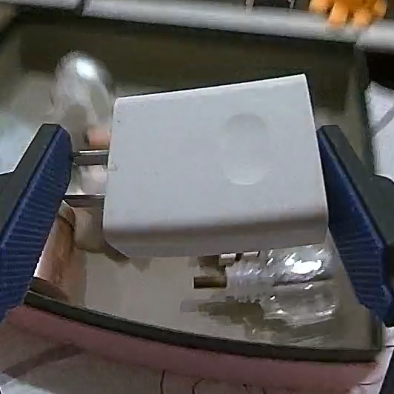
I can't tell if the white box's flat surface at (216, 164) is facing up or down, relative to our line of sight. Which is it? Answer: up
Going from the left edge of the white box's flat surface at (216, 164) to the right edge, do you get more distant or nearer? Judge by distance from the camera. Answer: nearer
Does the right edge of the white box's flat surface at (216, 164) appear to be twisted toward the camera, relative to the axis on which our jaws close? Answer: yes
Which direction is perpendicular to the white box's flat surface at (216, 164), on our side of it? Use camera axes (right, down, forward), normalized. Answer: (-0.17, -0.33, -0.93)
